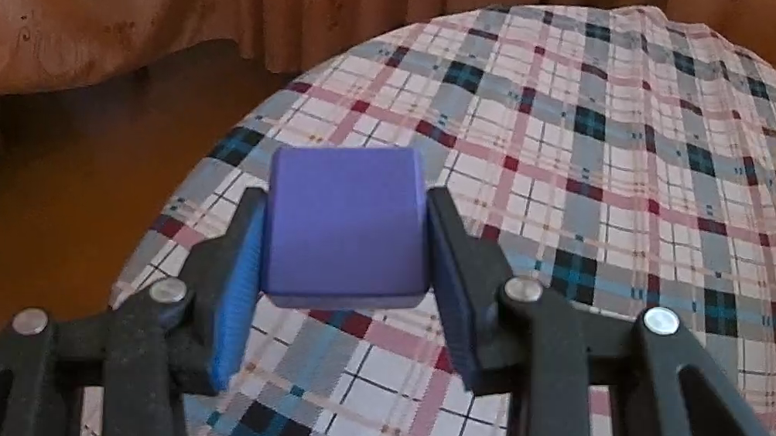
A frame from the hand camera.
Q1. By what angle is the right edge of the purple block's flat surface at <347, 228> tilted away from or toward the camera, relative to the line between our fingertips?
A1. toward the camera by 4°

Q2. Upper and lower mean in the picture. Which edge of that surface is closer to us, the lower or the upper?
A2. the lower edge

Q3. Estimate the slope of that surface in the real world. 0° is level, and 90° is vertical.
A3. 18°

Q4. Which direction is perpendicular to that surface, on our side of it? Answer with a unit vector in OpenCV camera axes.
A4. (0.03, -0.33, -0.94)

